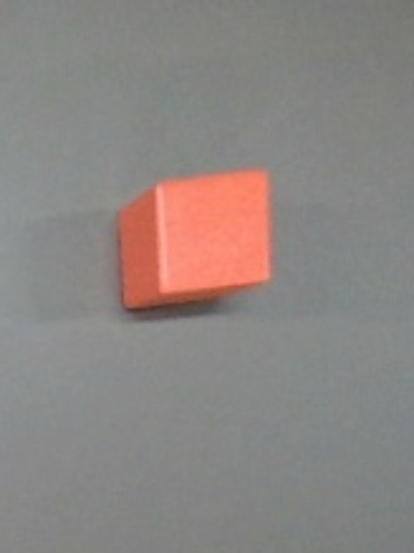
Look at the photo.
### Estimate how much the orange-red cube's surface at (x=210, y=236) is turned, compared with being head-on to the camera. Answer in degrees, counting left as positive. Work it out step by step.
Normal (right, down, forward): [0.35, -0.08, -0.93]
Result: -21

